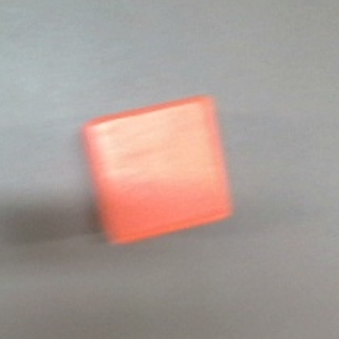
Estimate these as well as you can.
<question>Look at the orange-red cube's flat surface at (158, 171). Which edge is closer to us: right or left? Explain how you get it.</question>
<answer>Normal (right, down, forward): [0.21, 0.03, -0.98]
Result: Left.</answer>
